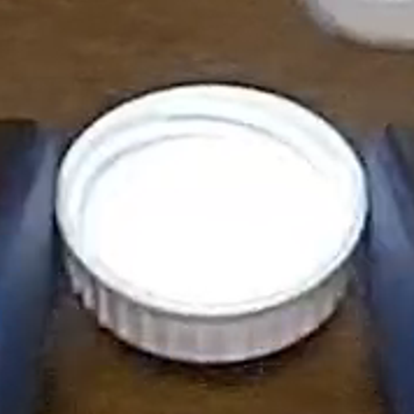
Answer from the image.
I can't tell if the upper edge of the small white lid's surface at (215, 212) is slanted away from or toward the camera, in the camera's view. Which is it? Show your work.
Normal (right, down, forward): (-0.03, -0.28, -0.96)
Result: away from the camera
